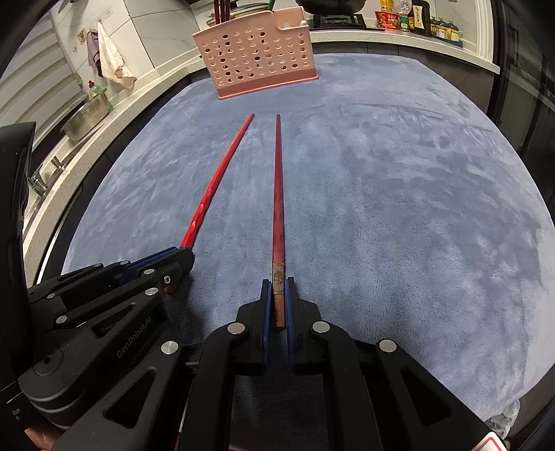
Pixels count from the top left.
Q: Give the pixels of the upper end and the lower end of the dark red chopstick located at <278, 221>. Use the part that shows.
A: <278, 114> and <278, 329>
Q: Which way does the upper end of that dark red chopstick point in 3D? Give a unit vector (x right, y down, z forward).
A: [0.00, -0.82, 0.58]
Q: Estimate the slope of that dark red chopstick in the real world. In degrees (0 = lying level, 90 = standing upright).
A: 1°
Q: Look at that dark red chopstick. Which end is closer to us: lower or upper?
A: Lower
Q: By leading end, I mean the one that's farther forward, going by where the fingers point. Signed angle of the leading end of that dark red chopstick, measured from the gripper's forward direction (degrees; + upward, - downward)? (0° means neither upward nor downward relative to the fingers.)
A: 42
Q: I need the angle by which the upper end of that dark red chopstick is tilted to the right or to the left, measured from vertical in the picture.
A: 0°
